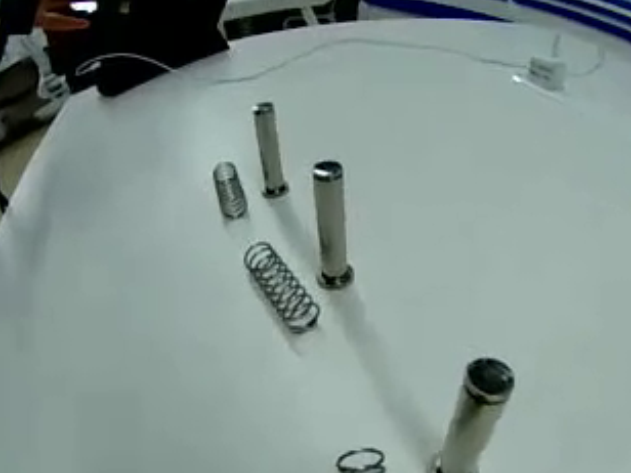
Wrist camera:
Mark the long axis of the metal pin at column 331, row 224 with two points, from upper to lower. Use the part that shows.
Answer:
column 327, row 160 and column 335, row 288
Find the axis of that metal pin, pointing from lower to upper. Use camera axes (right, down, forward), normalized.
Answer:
(-0.09, -0.79, -0.60)
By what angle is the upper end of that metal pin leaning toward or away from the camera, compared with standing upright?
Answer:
toward by 1 deg
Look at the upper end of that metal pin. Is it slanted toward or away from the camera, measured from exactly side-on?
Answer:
toward
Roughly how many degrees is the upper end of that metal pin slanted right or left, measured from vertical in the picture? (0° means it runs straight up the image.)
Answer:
left by 4 deg
